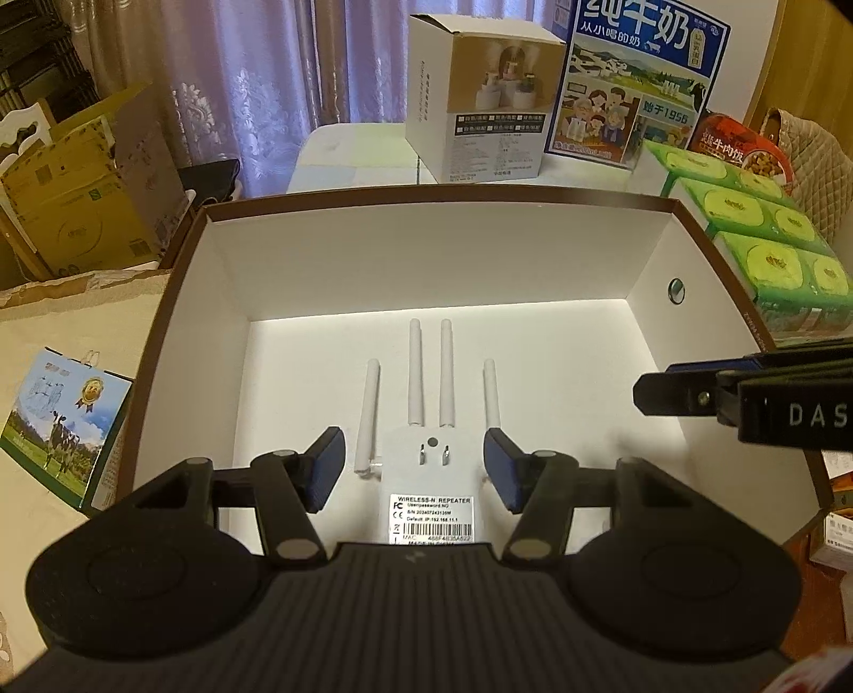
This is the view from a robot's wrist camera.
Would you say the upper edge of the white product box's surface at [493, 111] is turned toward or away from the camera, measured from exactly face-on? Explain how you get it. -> Normal (right, down, forward): (0.31, 0.80, -0.51)
Result: Toward.
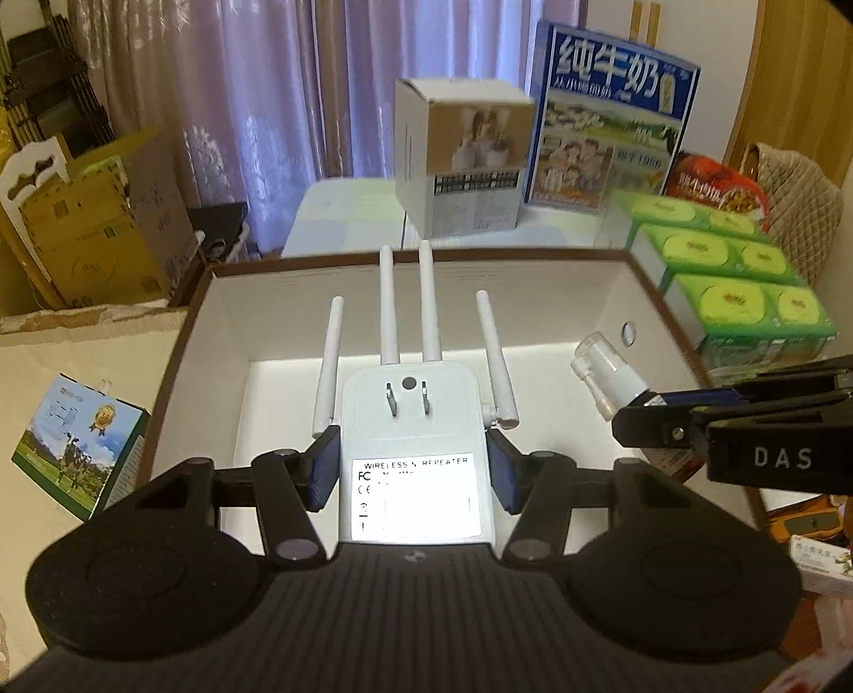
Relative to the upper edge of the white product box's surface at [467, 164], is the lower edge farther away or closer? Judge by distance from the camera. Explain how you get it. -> Normal (right, down, forward): (0.29, 0.74, -0.60)
Result: Farther away.
